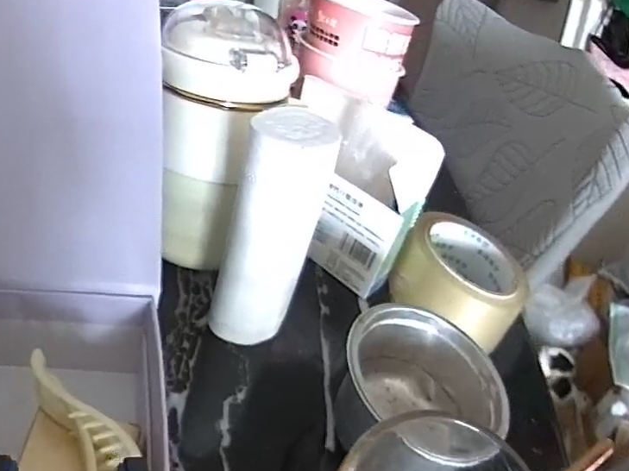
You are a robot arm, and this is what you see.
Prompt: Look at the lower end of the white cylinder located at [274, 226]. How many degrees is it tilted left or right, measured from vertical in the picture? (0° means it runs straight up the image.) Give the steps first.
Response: Ends: lower [240, 345]; upper [301, 106]
Result: 14° left

